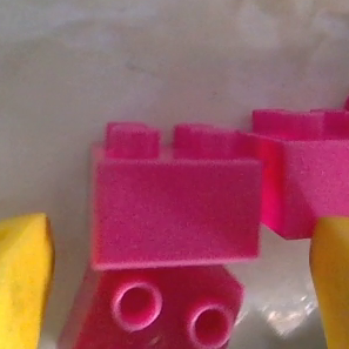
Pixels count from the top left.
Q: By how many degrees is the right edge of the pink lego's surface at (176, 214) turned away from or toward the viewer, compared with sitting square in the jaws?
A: away by 10°
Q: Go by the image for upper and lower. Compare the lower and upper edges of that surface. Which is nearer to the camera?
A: upper
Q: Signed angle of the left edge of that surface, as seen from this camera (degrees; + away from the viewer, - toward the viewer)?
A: -10
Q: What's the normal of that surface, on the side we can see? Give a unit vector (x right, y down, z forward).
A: x=0.17, y=0.15, z=-0.97
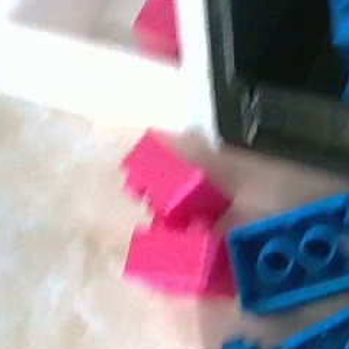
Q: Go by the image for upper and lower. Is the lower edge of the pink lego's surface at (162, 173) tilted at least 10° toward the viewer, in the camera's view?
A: yes
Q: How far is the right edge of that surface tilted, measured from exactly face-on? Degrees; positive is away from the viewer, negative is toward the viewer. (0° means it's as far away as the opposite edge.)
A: -32
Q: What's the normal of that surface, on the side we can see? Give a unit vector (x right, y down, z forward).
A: x=-0.48, y=-0.37, z=-0.80
